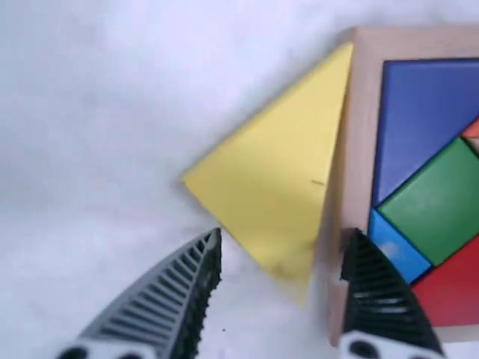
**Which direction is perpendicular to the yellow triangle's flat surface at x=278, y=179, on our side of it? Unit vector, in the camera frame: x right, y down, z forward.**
x=0.04, y=0.33, z=-0.94

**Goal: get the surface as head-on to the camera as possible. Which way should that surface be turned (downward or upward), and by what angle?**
Turn it 20° up

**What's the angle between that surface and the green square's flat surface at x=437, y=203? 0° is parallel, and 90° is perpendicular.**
1°

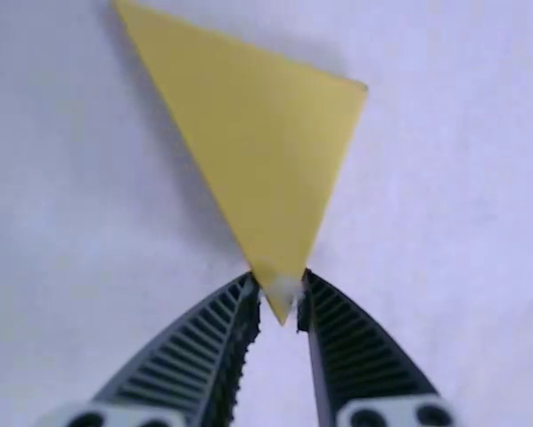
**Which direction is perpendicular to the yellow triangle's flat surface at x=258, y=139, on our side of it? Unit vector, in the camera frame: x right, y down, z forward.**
x=0.06, y=0.19, z=-0.98

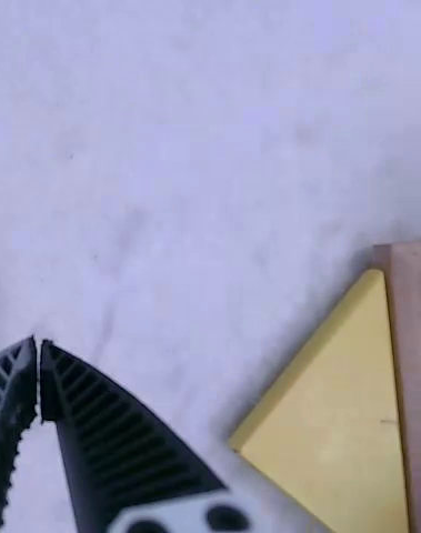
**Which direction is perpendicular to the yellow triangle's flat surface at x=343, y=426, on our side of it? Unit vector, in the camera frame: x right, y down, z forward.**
x=0.31, y=-0.01, z=-0.95

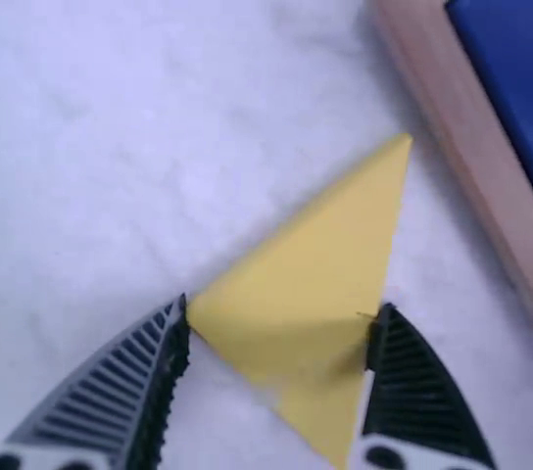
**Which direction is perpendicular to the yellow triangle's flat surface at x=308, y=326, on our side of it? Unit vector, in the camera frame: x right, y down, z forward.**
x=0.05, y=0.25, z=-0.97

